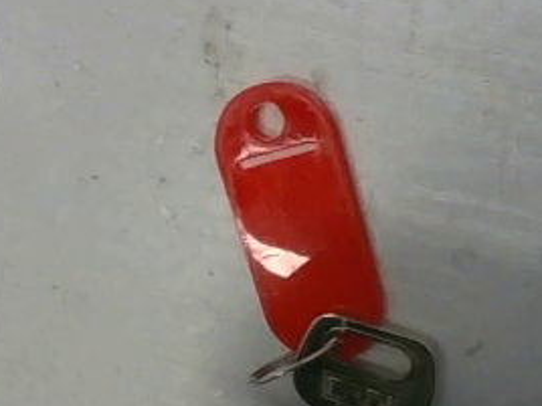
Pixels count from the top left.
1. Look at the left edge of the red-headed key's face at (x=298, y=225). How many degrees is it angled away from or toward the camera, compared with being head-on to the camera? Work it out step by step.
Normal (right, down, forward): [-0.45, 0.22, -0.87]
Result: 26° away.
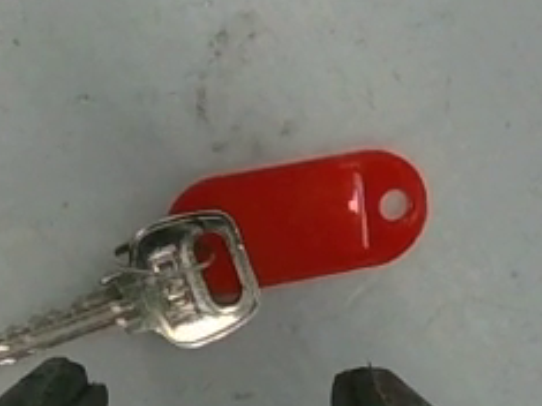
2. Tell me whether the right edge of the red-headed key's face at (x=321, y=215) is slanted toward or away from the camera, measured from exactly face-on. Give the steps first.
Normal (right, down, forward): [0.22, 0.23, -0.95]
Result: Away.
